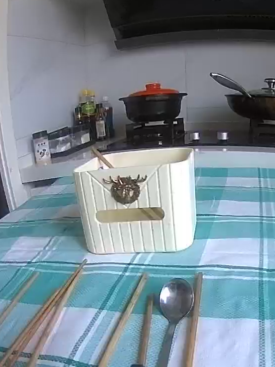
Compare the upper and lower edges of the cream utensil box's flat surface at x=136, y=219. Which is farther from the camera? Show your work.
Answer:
Normal (right, down, forward): [-0.23, 0.29, -0.93]
Result: lower
